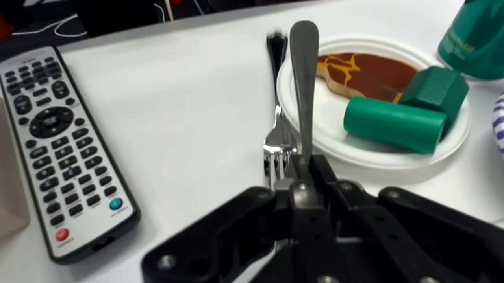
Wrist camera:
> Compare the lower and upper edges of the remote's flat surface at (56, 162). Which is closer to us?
The lower edge
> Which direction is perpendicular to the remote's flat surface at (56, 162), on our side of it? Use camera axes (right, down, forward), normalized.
[0.01, -0.58, -0.81]
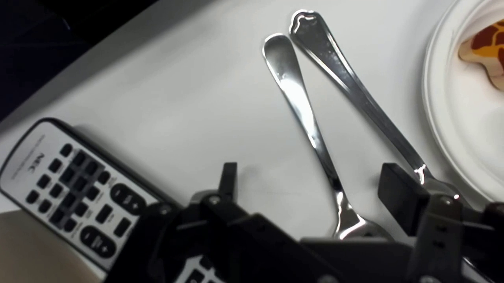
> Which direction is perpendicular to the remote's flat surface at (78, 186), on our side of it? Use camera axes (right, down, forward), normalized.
[-0.02, -0.11, -0.99]
